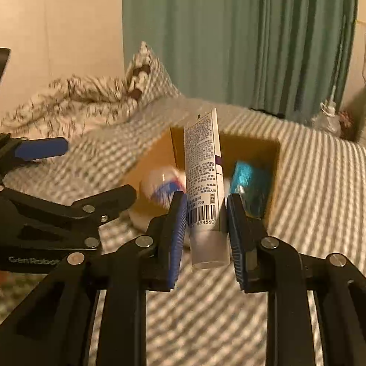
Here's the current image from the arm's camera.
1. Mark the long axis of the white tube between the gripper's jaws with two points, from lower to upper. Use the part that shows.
(210, 268) and (200, 109)
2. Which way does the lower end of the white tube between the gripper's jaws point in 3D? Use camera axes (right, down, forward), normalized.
(0.00, 0.88, -0.48)
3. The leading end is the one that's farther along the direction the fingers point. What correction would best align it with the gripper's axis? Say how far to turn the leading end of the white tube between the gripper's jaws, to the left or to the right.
Turn it right by 4 degrees.
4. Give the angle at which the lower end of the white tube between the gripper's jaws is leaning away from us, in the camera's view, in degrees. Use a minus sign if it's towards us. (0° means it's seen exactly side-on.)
-30
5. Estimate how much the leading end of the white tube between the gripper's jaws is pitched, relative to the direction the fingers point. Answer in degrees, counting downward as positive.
-36
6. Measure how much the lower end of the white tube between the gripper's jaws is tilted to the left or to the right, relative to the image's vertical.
Right by 3 degrees.
